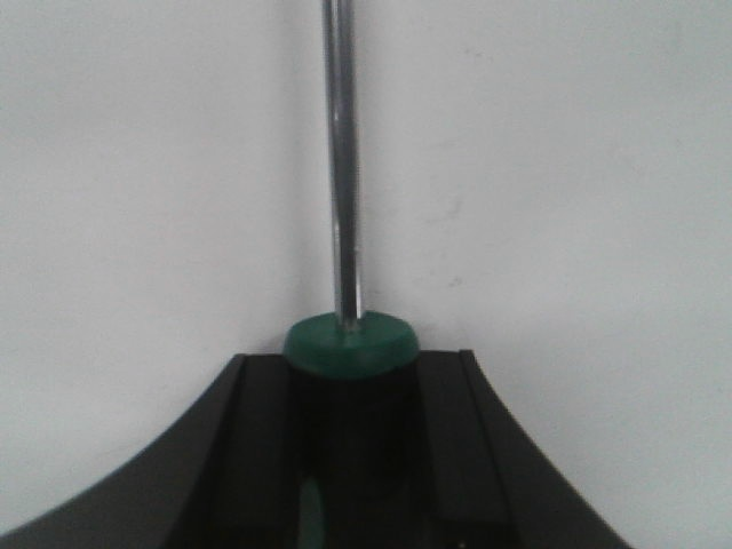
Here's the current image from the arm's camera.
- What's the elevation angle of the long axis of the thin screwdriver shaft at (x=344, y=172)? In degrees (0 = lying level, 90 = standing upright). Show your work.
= Ends: lower (x=351, y=330); upper (x=336, y=0)
Axis, upper to lower (right, down, forward): x=0.04, y=0.96, z=0.28
Up: x=0.10, y=0.23, z=-0.97
Result: 3 deg
